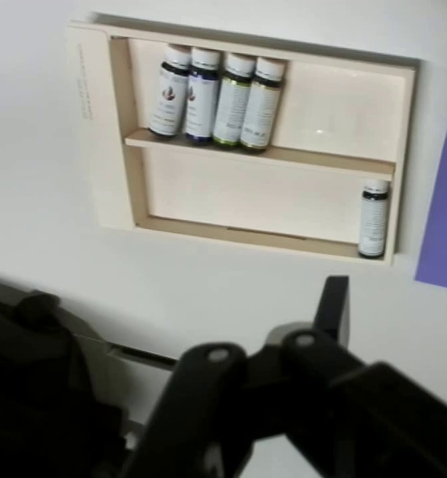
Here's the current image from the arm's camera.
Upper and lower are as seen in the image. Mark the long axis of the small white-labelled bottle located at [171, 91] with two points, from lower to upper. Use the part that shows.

[163, 136] and [179, 44]

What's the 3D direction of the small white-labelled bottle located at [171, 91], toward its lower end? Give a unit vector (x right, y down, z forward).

[-0.21, 0.84, 0.50]

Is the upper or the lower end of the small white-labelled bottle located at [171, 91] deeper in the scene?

Lower

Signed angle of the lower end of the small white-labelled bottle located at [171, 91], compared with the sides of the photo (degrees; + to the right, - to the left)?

-10

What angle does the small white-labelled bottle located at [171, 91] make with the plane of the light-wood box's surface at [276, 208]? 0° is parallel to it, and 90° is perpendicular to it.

1°

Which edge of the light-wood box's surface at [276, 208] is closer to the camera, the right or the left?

Right

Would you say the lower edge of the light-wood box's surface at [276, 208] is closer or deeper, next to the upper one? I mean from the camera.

Deeper

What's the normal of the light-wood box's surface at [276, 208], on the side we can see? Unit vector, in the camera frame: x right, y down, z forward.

[-0.36, 0.42, -0.83]

